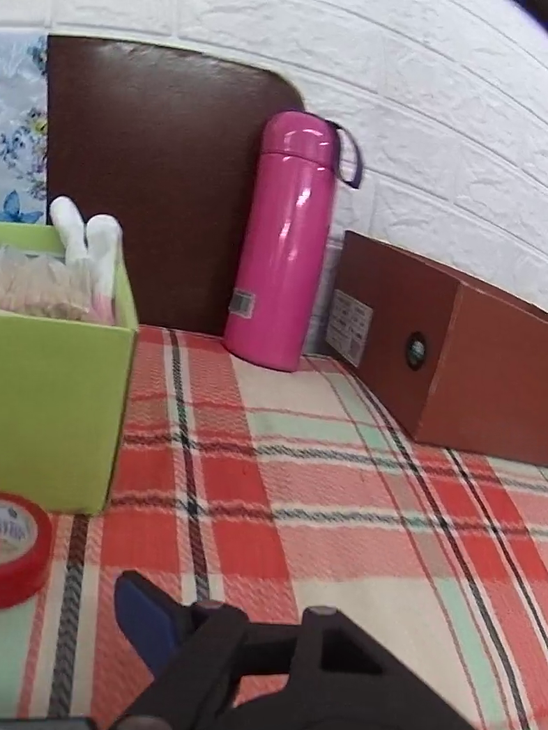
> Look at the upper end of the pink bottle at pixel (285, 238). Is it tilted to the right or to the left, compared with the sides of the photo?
right
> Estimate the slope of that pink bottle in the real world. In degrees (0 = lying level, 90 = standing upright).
76 degrees
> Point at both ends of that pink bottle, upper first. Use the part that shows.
(303, 112) and (256, 364)
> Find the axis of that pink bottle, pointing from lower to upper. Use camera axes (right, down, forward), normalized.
x=0.29, y=-0.95, z=-0.12
